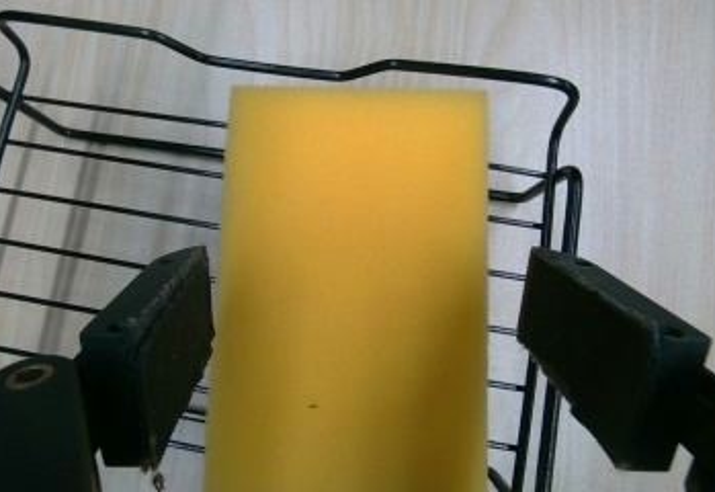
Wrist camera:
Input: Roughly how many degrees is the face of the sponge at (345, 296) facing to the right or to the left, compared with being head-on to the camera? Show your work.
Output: Normal (right, down, forward): (0.03, -0.14, -0.99)
Result: 0 deg.
